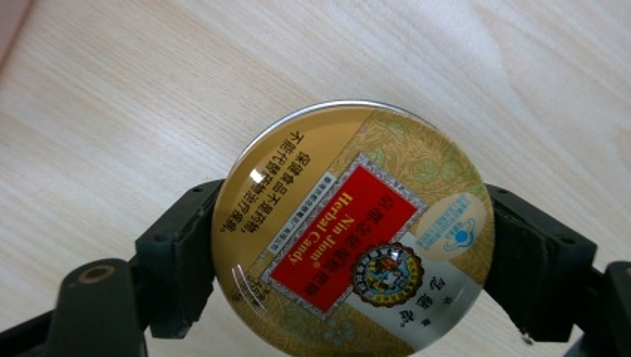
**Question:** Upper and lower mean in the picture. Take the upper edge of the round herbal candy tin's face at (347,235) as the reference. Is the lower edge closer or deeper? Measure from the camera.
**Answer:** deeper

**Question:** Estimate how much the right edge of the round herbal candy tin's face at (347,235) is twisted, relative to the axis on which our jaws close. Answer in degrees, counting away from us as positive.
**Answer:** -1

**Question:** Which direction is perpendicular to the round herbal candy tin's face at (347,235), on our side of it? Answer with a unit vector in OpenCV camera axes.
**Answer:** x=-0.01, y=0.21, z=-0.98

